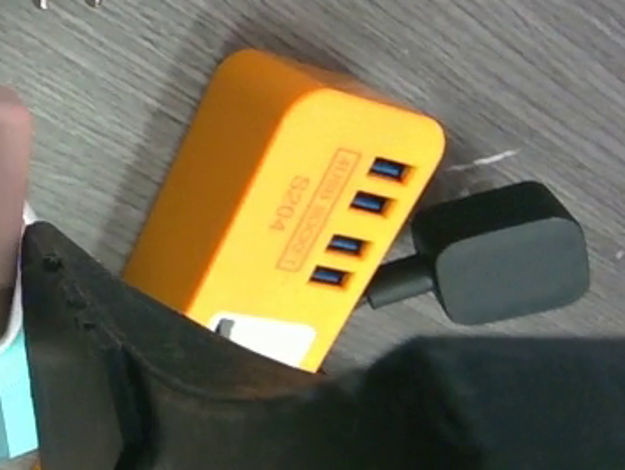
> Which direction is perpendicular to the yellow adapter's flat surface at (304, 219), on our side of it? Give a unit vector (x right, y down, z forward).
x=0.57, y=0.48, z=-0.66
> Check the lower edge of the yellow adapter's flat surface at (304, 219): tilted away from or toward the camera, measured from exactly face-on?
Away from the camera.
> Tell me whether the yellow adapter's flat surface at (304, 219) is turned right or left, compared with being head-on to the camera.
Right.
